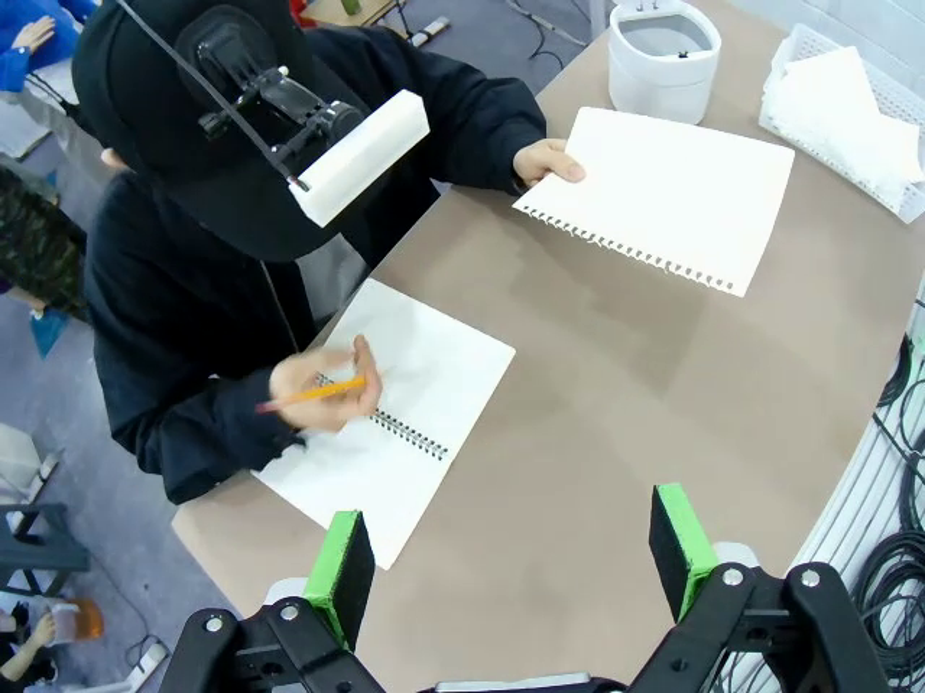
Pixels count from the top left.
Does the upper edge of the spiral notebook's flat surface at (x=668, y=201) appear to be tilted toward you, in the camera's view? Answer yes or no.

no

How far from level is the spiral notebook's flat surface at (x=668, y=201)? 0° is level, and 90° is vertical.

25°

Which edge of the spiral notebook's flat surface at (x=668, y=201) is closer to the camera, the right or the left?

right

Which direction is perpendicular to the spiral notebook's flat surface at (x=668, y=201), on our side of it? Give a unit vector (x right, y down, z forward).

(-0.57, -0.24, -0.79)

